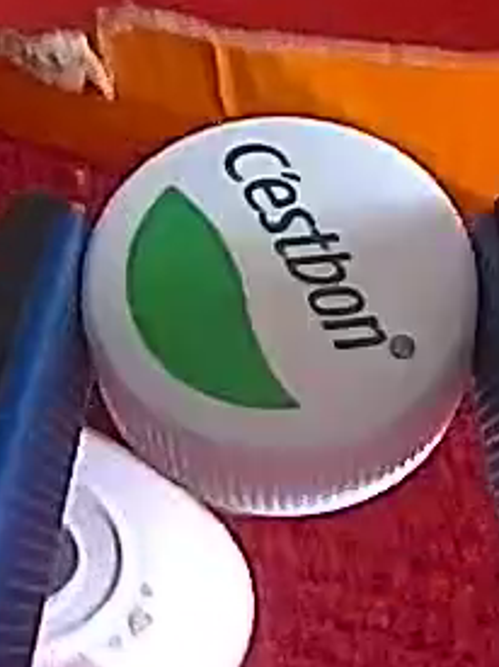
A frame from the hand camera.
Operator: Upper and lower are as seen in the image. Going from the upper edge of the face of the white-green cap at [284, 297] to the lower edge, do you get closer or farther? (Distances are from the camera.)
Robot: closer
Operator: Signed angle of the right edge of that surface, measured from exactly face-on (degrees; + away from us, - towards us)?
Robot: 1
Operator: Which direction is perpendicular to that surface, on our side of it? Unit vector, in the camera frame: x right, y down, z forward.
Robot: x=-0.01, y=-0.35, z=-0.94
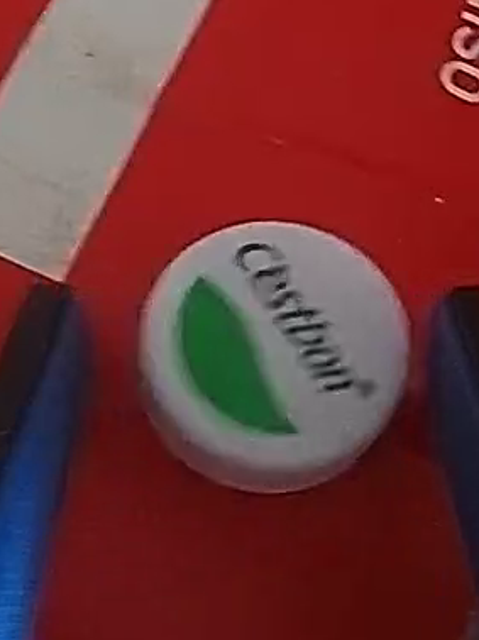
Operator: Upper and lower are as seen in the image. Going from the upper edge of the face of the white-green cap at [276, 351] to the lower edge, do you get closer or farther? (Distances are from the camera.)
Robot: closer
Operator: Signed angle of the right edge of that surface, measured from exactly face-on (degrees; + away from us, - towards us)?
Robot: 6
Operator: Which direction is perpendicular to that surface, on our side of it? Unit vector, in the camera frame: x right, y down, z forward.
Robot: x=0.07, y=-0.32, z=-0.94
